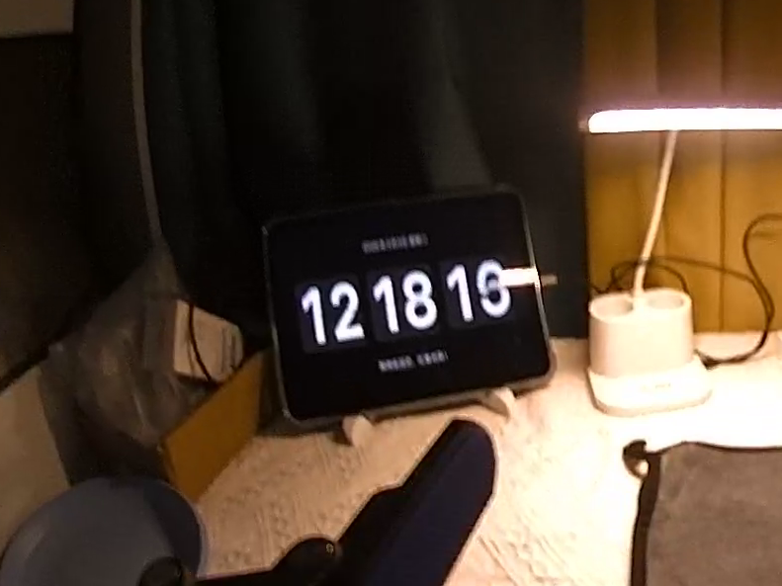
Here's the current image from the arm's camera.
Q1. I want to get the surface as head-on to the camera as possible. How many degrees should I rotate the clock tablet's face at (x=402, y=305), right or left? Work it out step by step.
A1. Normal (right, down, forward): (-0.06, -0.16, -0.99)
Result: Turn it 3° right

